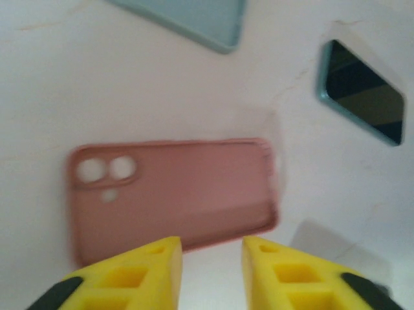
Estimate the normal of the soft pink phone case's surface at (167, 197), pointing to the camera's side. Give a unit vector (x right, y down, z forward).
x=0.45, y=-0.12, z=-0.88

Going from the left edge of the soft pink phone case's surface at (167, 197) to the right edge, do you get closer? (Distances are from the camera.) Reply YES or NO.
NO

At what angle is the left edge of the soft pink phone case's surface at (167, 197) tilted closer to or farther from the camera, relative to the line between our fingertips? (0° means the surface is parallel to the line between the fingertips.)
closer by 28 degrees

